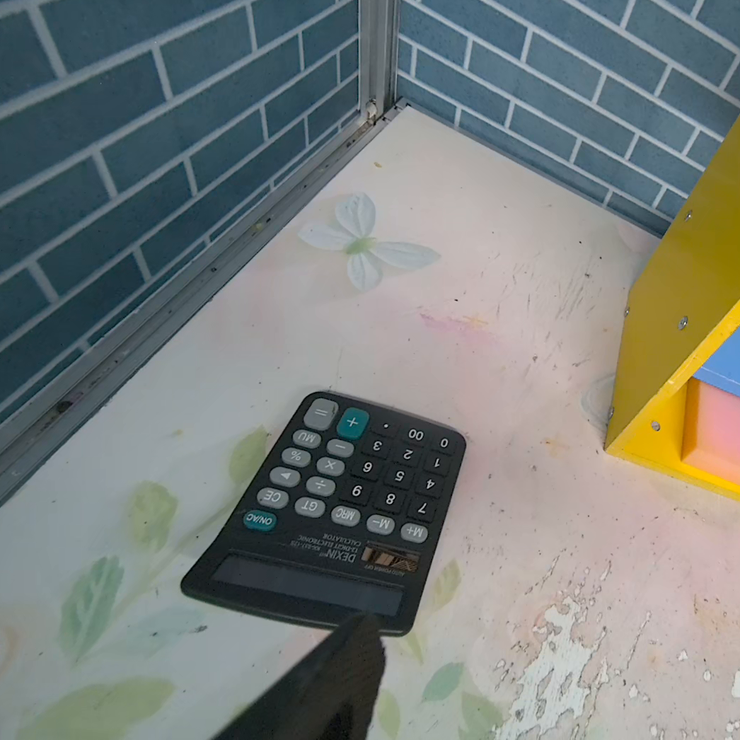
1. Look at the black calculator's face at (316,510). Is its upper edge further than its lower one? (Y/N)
Y
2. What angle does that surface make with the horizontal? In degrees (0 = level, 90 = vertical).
7 degrees.
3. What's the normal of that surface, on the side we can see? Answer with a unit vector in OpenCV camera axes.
(0.06, -0.62, -0.79)
